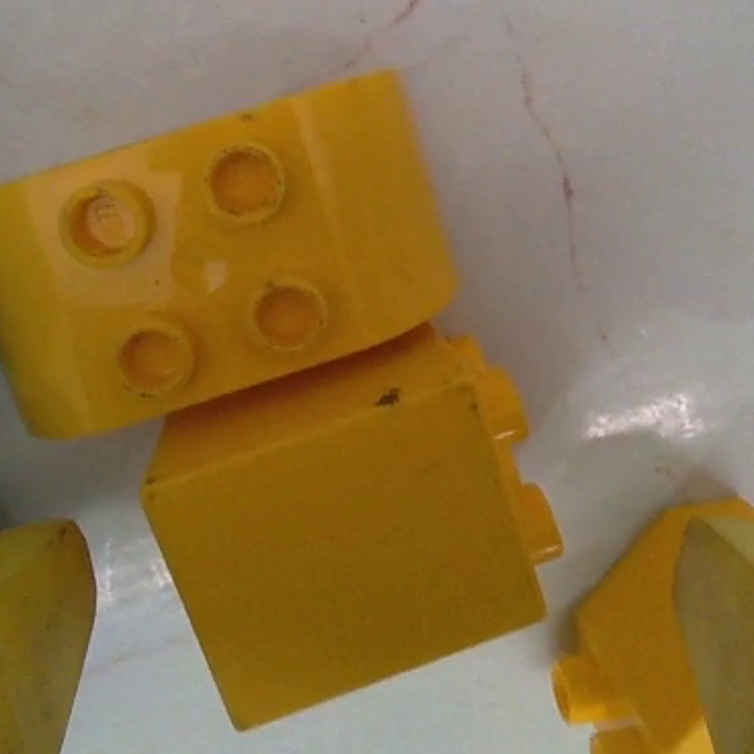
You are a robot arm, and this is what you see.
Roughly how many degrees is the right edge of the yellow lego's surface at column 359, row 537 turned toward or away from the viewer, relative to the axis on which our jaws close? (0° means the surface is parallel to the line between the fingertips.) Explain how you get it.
Normal (right, down, forward): (0.11, 0.27, -0.96)
Line between the fingertips: (1.00, -0.01, -0.01)
Result: Away from the viewer by 6 degrees
